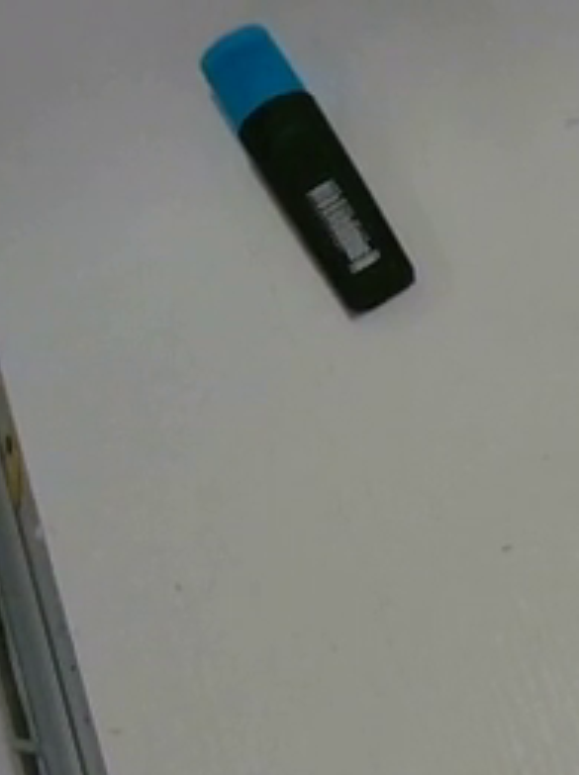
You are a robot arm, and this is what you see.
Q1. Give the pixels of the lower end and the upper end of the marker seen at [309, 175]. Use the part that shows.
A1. [386, 299] and [223, 37]

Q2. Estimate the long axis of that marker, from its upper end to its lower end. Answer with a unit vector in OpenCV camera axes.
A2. (0.40, 0.73, -0.56)

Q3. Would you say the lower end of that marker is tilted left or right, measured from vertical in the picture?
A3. Right.

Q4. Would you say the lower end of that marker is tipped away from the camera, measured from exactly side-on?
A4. No.

